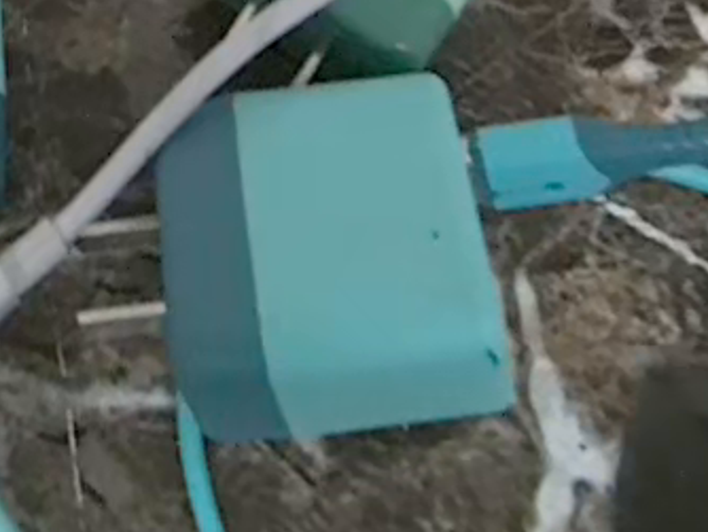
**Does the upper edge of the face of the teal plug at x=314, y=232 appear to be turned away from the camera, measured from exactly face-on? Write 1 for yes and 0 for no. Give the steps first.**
Normal (right, down, forward): [-0.08, -0.38, -0.92]
Result: 1

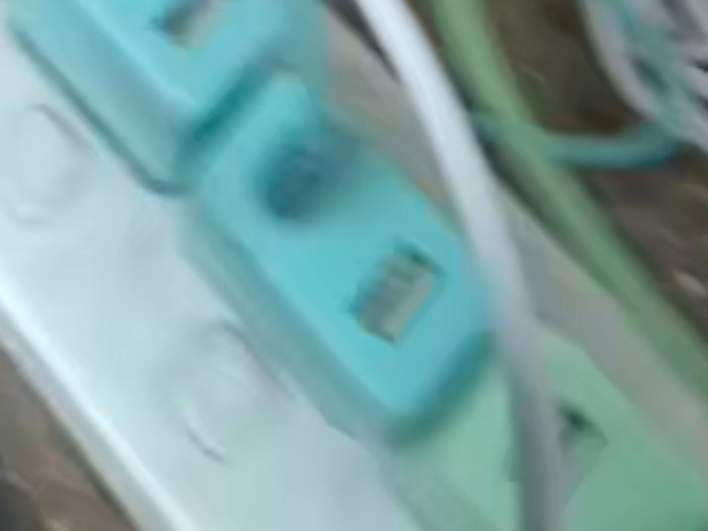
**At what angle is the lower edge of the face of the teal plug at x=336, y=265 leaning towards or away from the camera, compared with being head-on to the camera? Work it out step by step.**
Normal (right, down, forward): [0.08, -0.06, -1.00]
Result: Towards by 3°

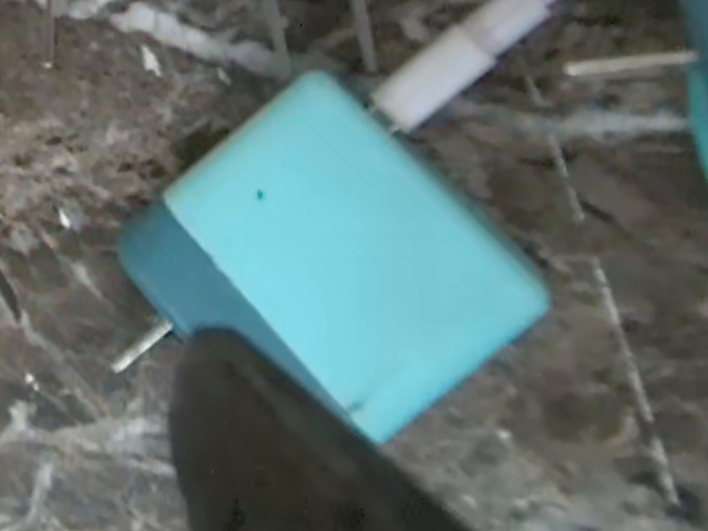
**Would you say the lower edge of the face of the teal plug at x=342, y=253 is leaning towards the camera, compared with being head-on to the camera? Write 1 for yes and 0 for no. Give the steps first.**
Normal (right, down, forward): [-0.02, 0.15, -0.99]
Result: 0

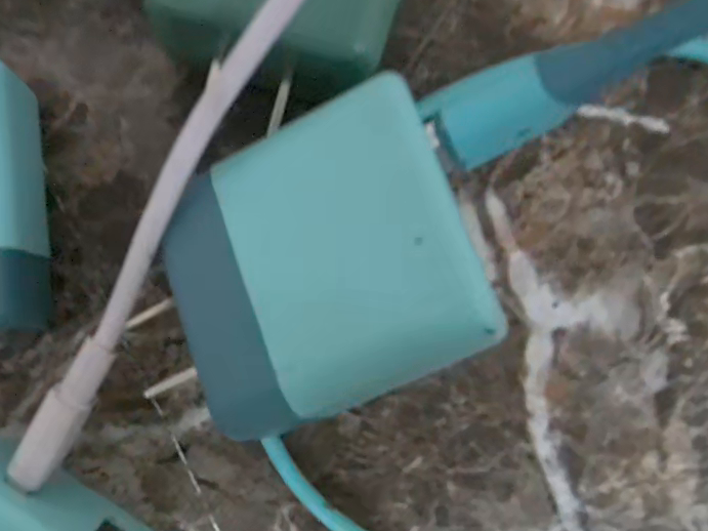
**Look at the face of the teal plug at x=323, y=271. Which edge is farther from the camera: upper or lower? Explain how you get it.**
Normal (right, down, forward): [-0.19, -0.14, -0.97]
Result: Upper

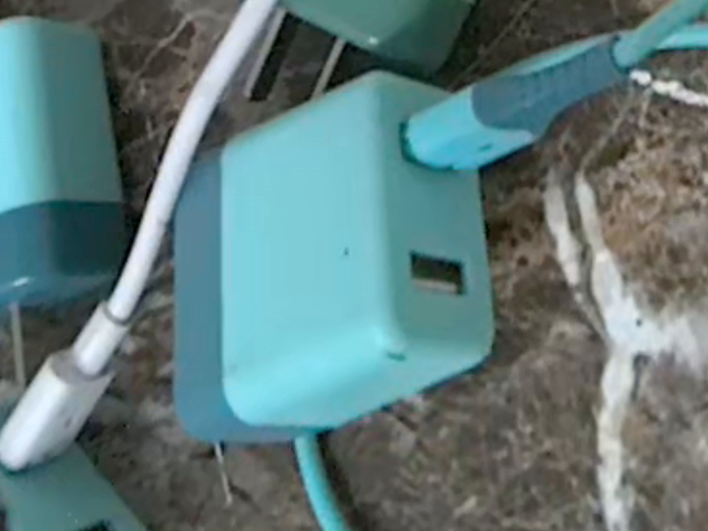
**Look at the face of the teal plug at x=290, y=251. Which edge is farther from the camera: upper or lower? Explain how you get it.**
Normal (right, down, forward): [-0.69, -0.12, -0.72]
Result: Upper

